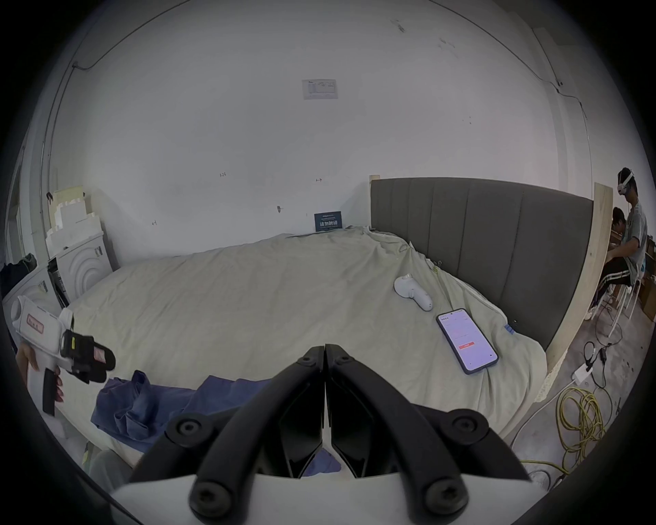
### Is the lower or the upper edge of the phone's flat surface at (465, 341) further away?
upper

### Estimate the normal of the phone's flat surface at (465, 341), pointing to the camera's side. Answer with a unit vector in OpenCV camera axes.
[-0.21, -0.89, -0.41]

